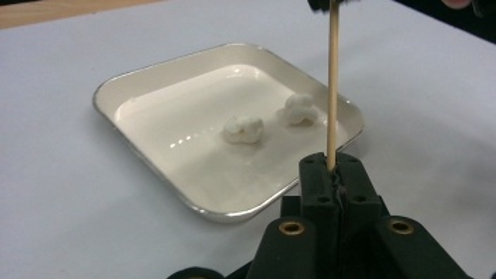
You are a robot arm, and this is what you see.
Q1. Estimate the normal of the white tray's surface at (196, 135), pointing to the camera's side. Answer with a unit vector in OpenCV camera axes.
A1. (0.06, -0.73, -0.69)

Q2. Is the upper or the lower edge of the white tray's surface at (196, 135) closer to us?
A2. lower

